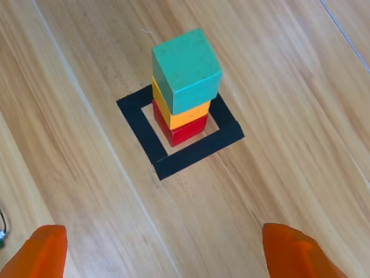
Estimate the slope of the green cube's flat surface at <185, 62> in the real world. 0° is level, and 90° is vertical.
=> 2°
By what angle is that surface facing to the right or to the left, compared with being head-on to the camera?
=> 3° right
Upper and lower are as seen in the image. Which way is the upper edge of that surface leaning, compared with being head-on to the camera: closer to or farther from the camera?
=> Farther
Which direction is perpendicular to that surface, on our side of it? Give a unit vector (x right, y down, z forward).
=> (0.04, -0.31, -0.95)
